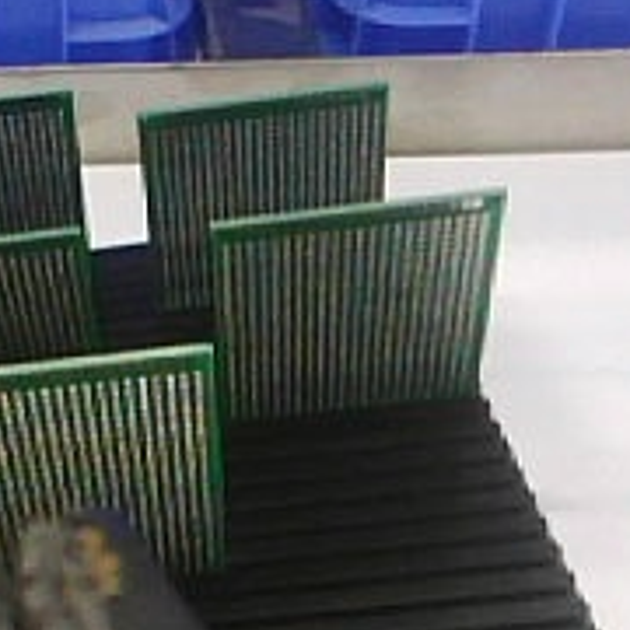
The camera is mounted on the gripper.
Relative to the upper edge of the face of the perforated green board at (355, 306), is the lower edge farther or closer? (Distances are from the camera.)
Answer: farther
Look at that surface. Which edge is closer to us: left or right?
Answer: the left edge
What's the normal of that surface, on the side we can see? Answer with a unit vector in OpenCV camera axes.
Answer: (0.18, 0.79, -0.59)
